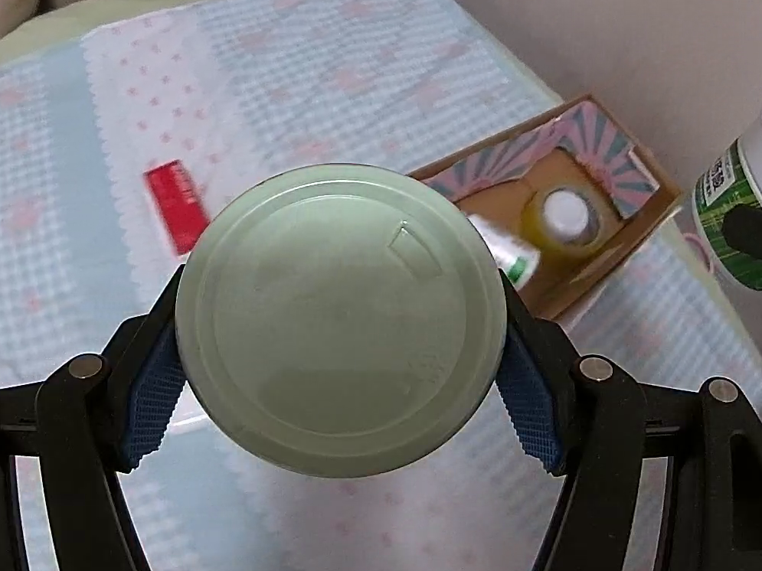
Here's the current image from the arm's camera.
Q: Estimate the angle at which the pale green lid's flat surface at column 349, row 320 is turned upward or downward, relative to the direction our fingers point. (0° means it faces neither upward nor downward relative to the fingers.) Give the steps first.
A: Normal (right, down, forward): [0.09, -0.16, -0.98]
Fingers: [-0.08, -0.50, 0.86]
Result: 40 degrees up
